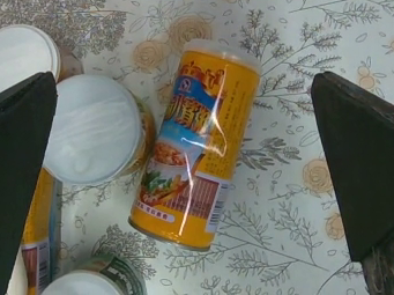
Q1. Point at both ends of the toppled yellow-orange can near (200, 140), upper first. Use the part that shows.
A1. (226, 45) and (173, 243)

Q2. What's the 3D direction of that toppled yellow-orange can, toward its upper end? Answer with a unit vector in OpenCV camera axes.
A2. x=0.27, y=-0.96, z=-0.02

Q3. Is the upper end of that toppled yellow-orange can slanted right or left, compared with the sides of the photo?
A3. right

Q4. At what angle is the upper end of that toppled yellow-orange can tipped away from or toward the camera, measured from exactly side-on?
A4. 0°

